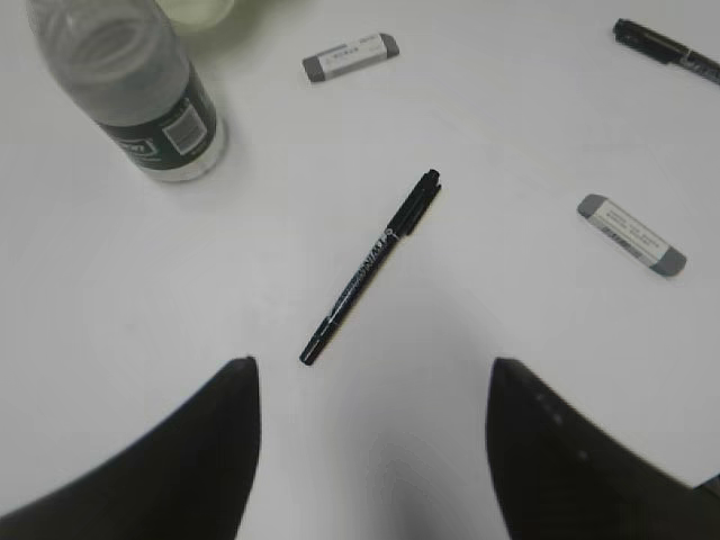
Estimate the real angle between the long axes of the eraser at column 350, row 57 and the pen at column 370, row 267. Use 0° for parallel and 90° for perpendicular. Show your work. Ends: left column 306, row 73; right column 396, row 41
Axis, right to left (right, down, forward): x=-0.93, y=0.35, z=-0.06
Other ends: upper column 439, row 173; lower column 301, row 361
Other axis, lower to upper: x=0.58, y=-0.79, z=0.18
Result: 34°
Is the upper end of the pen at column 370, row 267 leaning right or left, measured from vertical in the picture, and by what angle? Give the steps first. Ends: upper column 439, row 173; lower column 301, row 361
Result: right by 36°
